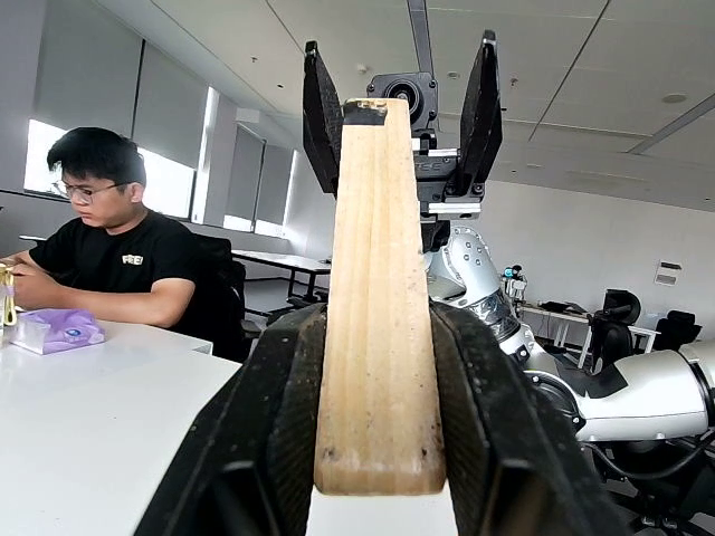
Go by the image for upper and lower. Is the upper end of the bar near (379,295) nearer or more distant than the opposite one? More distant
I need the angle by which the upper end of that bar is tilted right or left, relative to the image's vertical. 1 deg left
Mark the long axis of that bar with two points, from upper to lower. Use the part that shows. (377,98) and (382,495)
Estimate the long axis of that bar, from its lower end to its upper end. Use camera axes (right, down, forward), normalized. (0.03, -0.79, 0.61)
